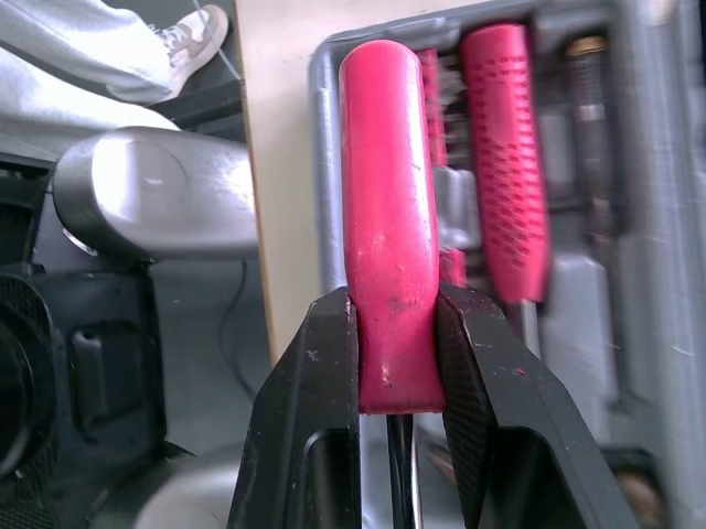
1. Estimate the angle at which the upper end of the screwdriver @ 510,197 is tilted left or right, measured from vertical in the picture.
6° left.
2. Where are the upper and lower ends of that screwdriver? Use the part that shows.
492,25 and 526,356
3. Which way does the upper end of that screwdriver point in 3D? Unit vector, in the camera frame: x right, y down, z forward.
(-0.08, -1.00, 0.06)
